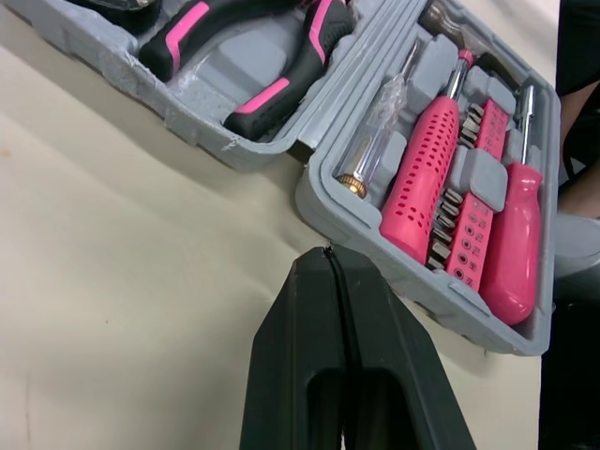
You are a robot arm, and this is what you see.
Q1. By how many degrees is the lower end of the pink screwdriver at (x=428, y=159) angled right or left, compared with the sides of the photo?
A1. 19° left

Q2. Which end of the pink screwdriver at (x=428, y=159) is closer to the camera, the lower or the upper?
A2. lower

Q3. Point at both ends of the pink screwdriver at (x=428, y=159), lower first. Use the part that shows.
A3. (x=395, y=254) and (x=464, y=50)

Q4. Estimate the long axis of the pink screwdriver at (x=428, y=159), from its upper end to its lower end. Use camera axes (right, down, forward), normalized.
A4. [-0.41, 0.73, -0.55]

